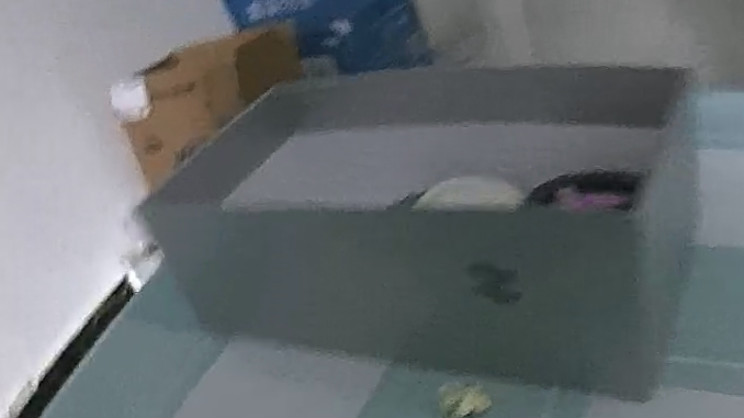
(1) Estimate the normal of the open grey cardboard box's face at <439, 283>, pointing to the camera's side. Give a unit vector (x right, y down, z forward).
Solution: [-0.46, 0.56, -0.69]
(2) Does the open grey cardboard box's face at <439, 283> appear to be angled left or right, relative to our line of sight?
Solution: left
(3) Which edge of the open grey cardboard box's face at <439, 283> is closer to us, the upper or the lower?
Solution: upper
